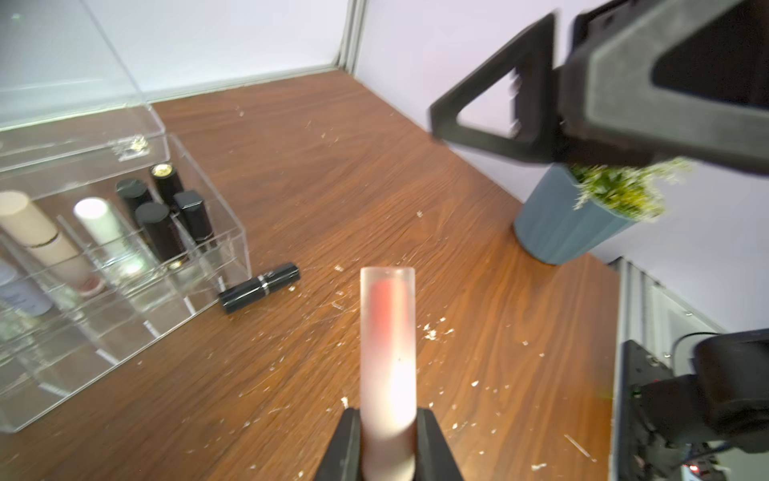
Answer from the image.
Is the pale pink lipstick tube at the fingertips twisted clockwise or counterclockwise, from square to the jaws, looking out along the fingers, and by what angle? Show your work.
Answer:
Ends: upper (388, 267); lower (389, 480)
Axis, lower to upper (right, down, forward): [0.00, -0.98, 0.21]
Fingers: [0.00, -0.39, 0.92]
Result: 0 deg
